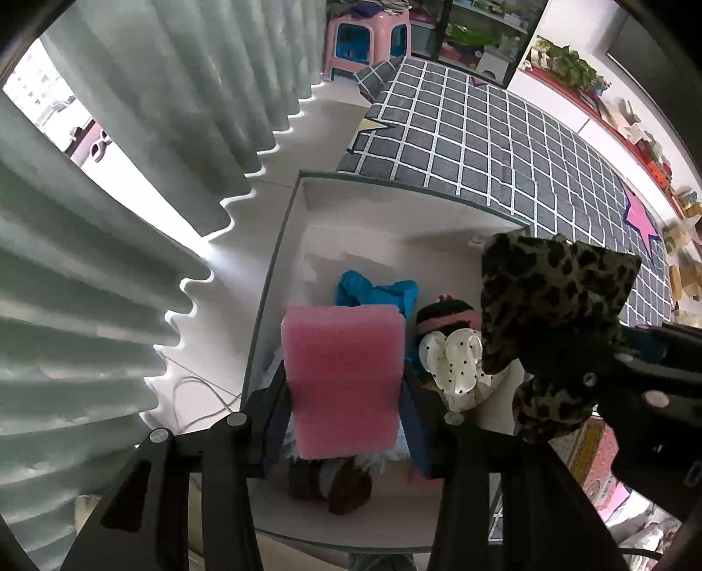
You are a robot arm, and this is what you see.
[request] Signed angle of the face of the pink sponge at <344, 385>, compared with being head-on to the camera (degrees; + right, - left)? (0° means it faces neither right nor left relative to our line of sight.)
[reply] 4
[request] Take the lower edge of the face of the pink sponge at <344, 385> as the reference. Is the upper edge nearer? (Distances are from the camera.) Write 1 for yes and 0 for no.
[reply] 1
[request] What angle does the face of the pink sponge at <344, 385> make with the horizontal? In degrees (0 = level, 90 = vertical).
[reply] 22 degrees.
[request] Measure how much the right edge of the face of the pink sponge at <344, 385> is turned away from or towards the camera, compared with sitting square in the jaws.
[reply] Away by 3 degrees.
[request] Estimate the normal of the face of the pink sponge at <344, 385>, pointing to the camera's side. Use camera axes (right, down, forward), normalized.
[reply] x=0.08, y=0.14, z=-0.99
